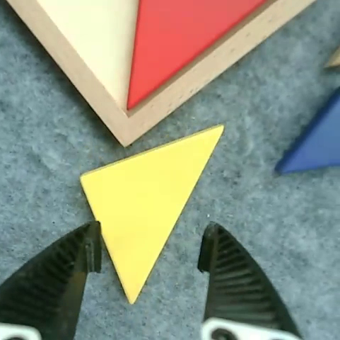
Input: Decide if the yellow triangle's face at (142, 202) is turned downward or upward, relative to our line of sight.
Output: down
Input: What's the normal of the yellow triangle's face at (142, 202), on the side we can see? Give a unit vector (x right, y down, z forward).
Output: x=0.09, y=0.19, z=-0.98
